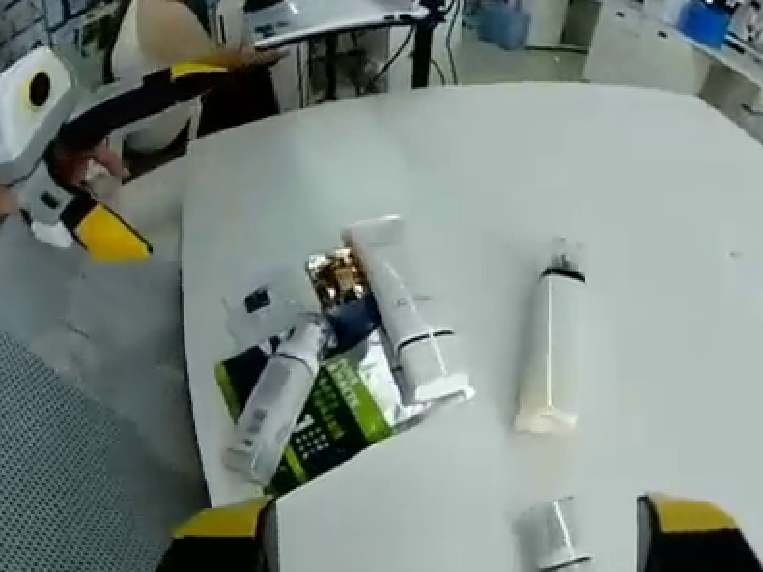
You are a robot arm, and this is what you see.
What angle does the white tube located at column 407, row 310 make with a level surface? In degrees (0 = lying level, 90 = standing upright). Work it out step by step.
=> Ends: upper column 370, row 219; lower column 446, row 401
Axis, lower to upper (right, down, forward): (-0.25, -0.67, 0.70)
Up: (-0.04, -0.65, -0.76)
Result: 5 degrees
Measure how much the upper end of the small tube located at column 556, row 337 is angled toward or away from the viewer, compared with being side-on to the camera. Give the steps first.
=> Ends: upper column 566, row 240; lower column 543, row 434
Axis, lower to upper (right, down, forward): (0.34, -0.74, 0.58)
Result: away by 37 degrees
